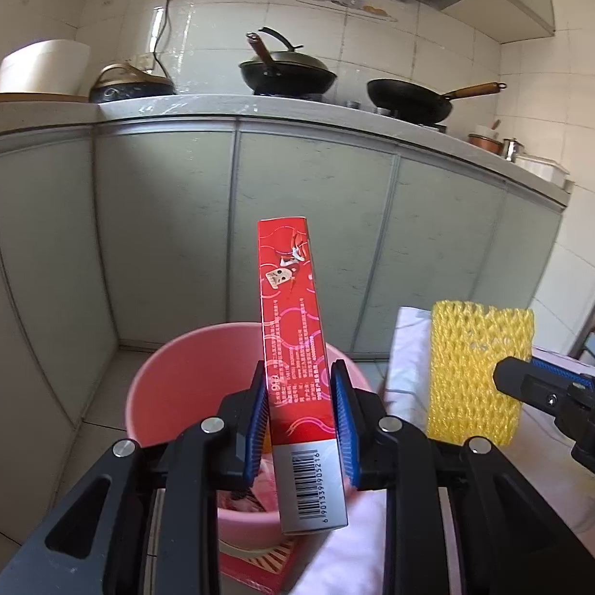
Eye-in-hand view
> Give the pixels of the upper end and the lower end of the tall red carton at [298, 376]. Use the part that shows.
[281, 217] and [317, 532]
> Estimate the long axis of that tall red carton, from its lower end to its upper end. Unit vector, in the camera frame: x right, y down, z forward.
(-0.11, -0.88, 0.46)
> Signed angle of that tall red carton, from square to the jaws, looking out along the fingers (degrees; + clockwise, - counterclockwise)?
-9
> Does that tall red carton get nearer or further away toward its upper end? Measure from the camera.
Further away.
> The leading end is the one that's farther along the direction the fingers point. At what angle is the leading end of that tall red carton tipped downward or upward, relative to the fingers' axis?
47° up.
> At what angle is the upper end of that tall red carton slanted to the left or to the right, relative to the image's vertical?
7° left.
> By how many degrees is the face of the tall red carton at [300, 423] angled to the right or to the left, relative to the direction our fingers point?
1° left.
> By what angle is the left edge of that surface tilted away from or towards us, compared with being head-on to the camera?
0°.
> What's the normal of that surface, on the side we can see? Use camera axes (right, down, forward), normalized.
(-0.01, -0.44, -0.90)
